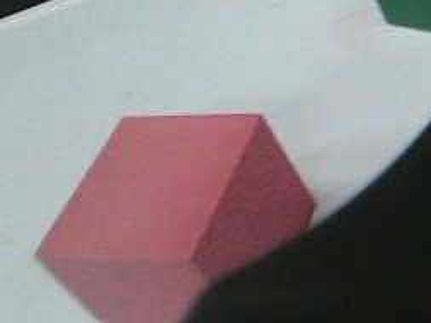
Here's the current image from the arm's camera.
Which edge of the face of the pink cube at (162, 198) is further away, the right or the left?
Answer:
The left edge
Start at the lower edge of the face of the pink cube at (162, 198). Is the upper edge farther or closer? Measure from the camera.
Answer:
Farther
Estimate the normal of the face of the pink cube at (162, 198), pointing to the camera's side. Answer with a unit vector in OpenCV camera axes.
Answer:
(-0.41, -0.59, -0.70)
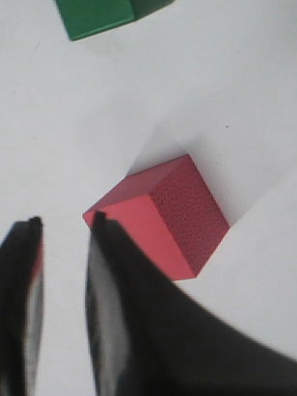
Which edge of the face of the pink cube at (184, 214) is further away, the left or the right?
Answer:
The right edge
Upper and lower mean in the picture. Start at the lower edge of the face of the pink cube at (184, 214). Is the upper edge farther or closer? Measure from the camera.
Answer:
Farther
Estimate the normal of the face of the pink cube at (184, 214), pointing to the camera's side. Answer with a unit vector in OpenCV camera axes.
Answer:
(0.76, -0.23, -0.61)
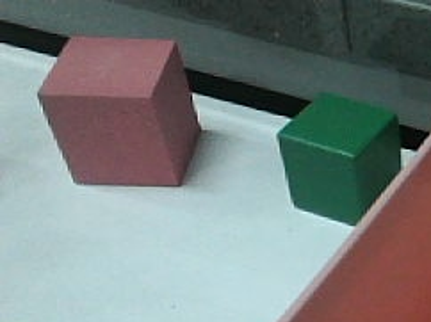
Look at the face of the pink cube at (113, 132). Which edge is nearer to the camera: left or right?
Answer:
The right edge
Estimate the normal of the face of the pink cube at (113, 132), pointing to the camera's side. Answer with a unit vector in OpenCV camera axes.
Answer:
(-0.21, 0.60, -0.77)
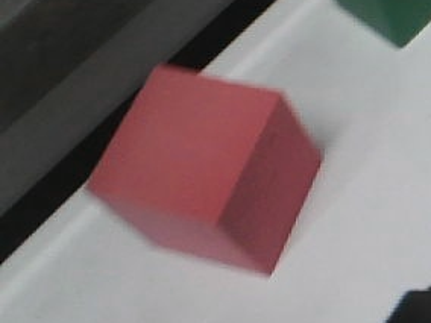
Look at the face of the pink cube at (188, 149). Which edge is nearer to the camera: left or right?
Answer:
The right edge
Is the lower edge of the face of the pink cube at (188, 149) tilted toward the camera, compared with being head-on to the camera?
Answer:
Yep
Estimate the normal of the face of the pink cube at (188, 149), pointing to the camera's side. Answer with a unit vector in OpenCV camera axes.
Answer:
(-0.40, -0.46, -0.79)
